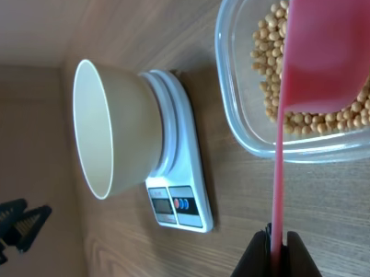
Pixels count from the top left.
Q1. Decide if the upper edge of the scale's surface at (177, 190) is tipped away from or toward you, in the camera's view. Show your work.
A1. Normal (right, down, forward): x=-0.86, y=0.21, z=-0.47
Result: toward

